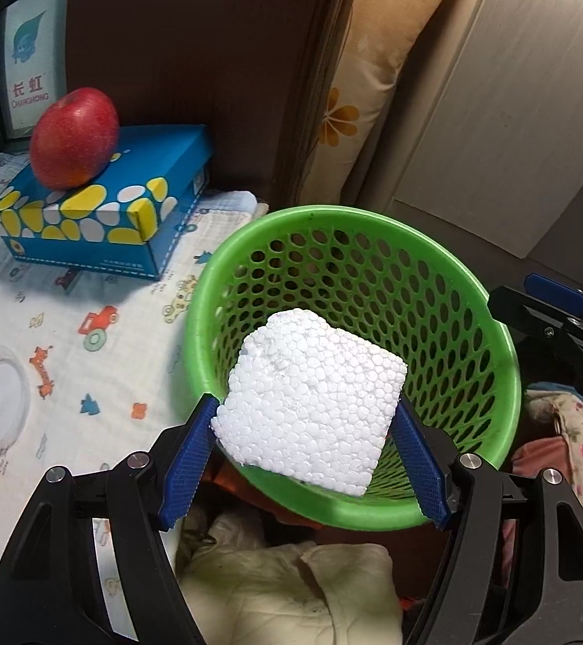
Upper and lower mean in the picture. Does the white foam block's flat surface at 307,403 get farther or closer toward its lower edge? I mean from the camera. closer
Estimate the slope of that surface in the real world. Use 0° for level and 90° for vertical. 8°
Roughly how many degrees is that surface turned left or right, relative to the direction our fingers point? right by 2°
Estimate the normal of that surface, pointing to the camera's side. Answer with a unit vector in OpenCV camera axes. (0.00, -0.45, -0.89)
